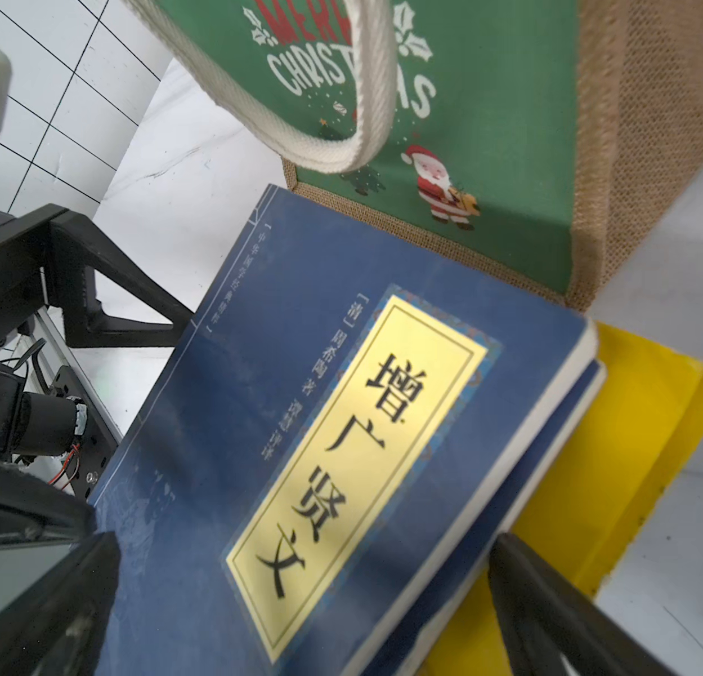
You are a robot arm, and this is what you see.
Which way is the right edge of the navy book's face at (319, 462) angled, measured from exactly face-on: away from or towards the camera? Towards.
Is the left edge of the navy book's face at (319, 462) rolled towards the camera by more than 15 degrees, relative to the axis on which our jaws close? No.
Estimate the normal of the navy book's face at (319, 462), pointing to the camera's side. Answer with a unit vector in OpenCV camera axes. (-0.51, -0.34, -0.79)
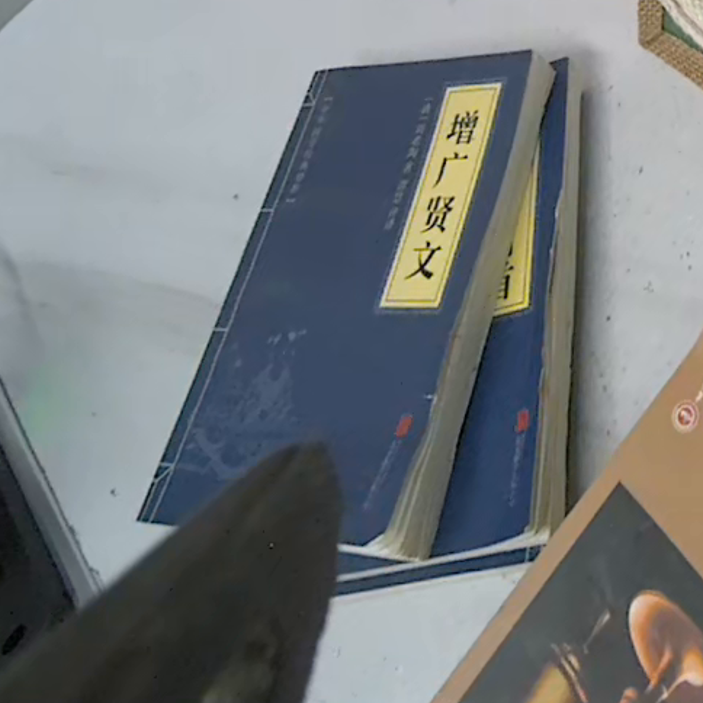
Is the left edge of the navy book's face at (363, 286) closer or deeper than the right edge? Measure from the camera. Deeper.
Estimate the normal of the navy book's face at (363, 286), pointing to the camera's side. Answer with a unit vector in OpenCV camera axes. (-0.65, -0.30, -0.69)
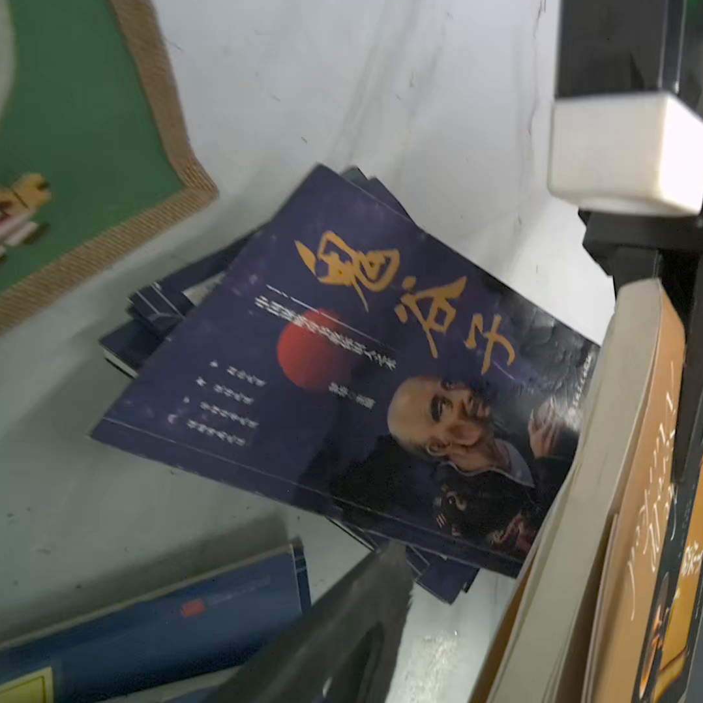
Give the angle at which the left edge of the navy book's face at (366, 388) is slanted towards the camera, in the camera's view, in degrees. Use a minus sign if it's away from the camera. 4
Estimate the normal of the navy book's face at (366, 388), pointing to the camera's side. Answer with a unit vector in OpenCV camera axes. (0.05, -0.18, -0.98)
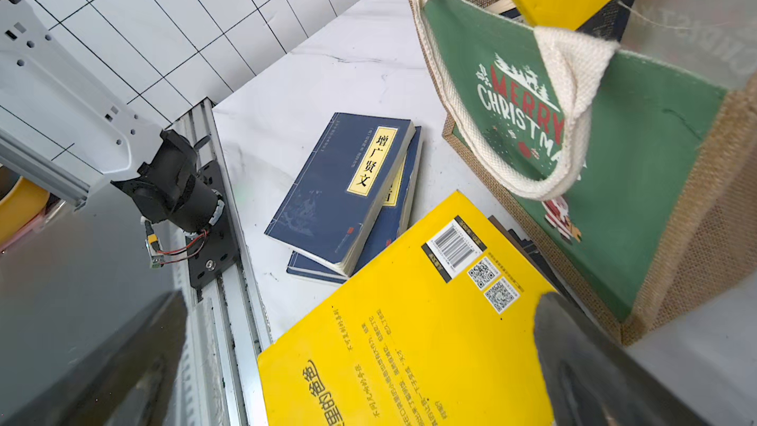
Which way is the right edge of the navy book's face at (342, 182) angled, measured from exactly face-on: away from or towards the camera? Towards.
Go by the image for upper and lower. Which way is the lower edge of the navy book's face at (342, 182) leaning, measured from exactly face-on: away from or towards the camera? Towards.
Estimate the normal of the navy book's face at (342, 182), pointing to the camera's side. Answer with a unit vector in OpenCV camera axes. (-0.39, -0.48, -0.79)
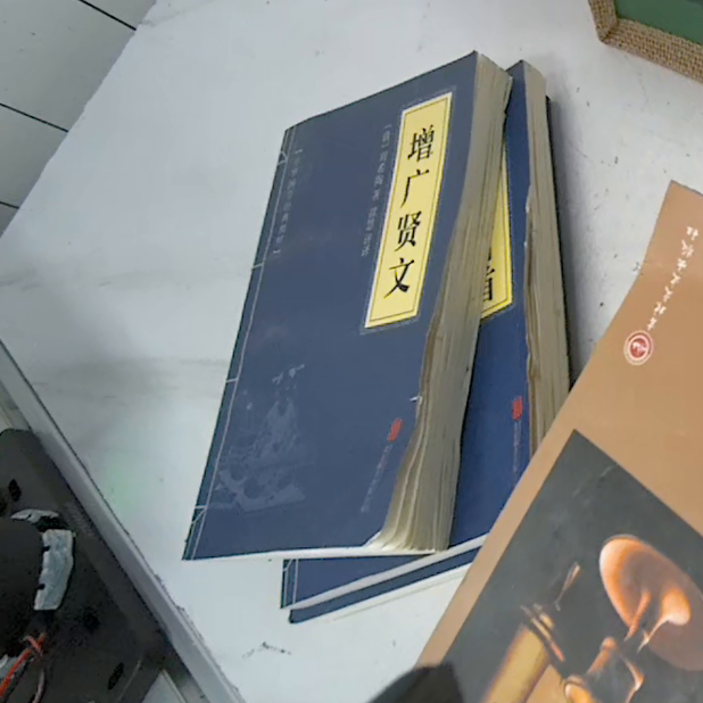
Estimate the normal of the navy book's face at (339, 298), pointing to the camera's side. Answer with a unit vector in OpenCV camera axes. (-0.81, -0.26, -0.52)
